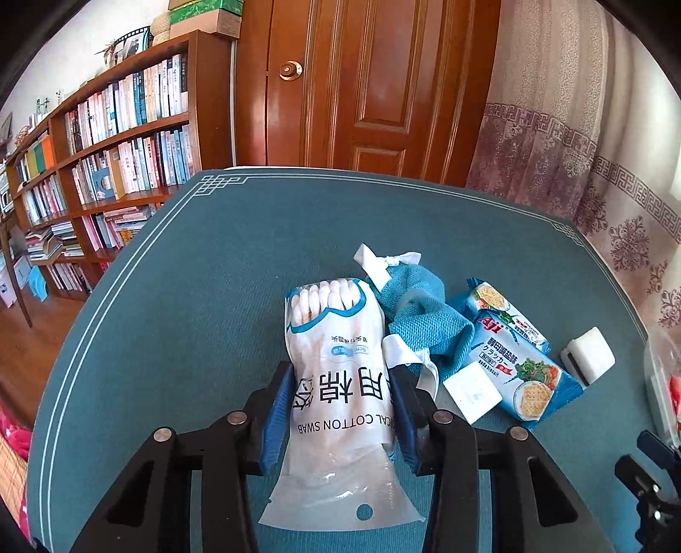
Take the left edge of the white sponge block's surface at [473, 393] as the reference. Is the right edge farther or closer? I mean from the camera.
Farther
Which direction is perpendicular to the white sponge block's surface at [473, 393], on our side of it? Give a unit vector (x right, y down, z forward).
x=0.11, y=-0.69, z=-0.71
